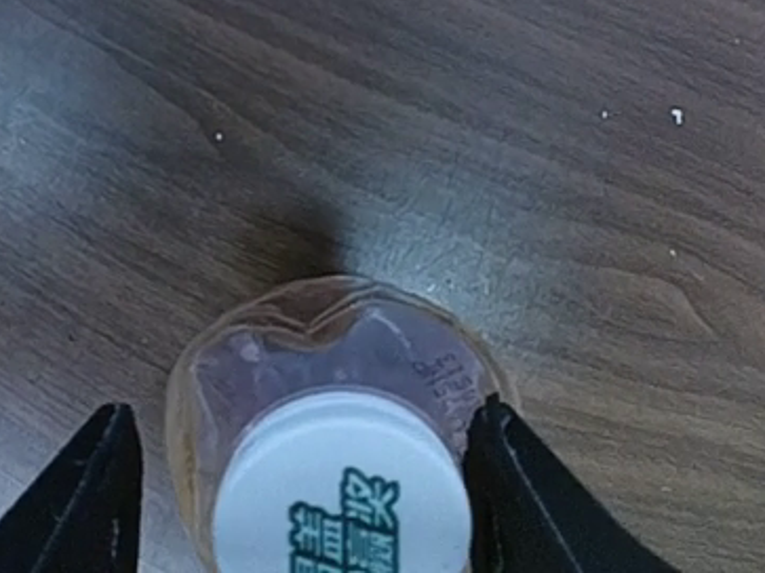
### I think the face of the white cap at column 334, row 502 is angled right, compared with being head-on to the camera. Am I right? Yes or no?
No

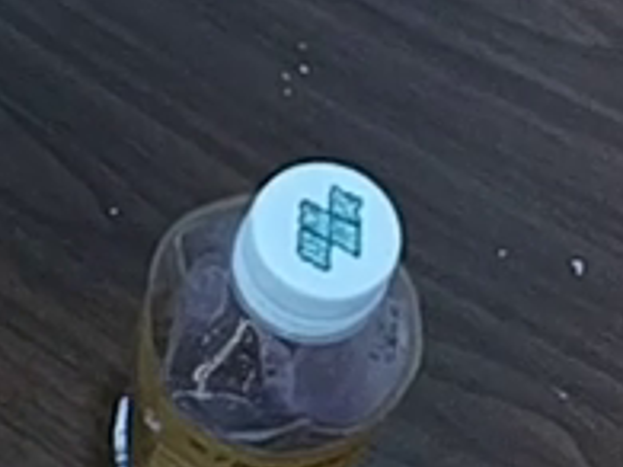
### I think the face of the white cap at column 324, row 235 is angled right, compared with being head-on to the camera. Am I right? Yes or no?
Yes

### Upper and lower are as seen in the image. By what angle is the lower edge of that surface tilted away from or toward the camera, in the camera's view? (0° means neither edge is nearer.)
26° toward the camera

